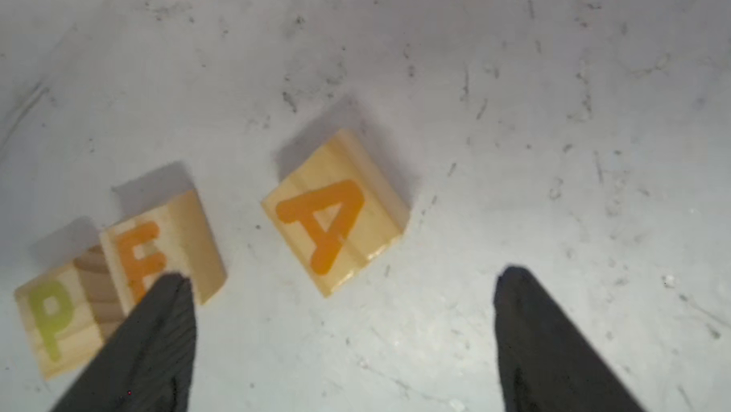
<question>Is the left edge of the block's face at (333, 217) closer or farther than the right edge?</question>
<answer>Farther.</answer>
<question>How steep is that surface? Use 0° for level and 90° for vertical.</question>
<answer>2 deg.</answer>
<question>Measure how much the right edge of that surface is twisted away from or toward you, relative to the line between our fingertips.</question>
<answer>18 deg toward me.</answer>
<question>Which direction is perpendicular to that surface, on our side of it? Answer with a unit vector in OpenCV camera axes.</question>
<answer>x=-0.27, y=0.31, z=-0.91</answer>
